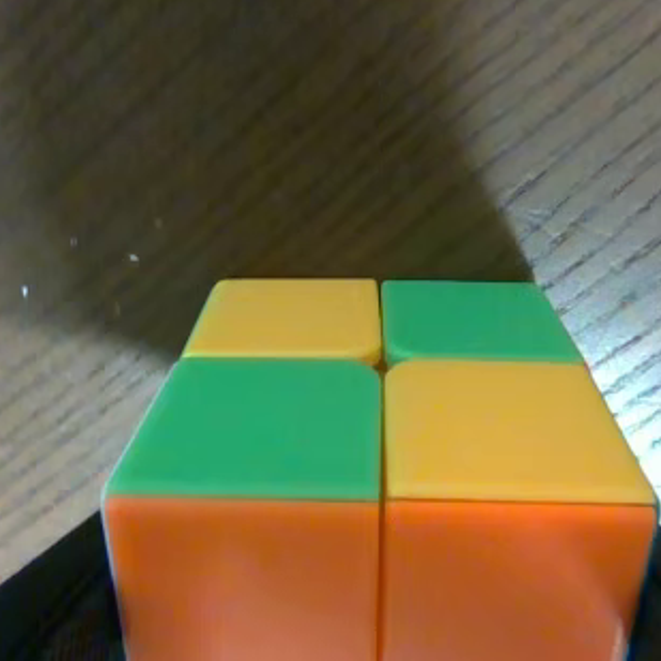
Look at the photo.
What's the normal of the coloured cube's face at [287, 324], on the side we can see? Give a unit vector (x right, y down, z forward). x=-0.01, y=-0.90, z=-0.43
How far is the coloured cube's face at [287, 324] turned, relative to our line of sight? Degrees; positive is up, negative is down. 65
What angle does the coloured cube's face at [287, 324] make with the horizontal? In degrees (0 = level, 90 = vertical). 89 deg
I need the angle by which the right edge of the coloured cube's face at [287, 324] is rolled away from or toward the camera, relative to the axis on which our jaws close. 1 deg away
